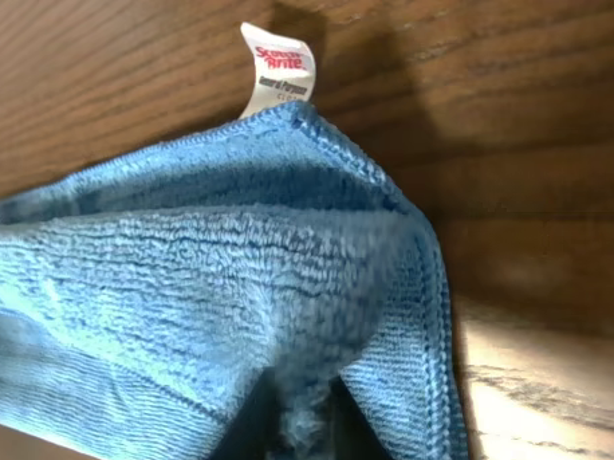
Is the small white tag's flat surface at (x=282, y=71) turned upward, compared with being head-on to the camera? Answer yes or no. no
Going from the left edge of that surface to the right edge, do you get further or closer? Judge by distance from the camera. closer
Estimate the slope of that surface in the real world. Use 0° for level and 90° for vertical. 15 deg
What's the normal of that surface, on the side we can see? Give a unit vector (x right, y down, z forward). x=-0.50, y=0.41, z=-0.76
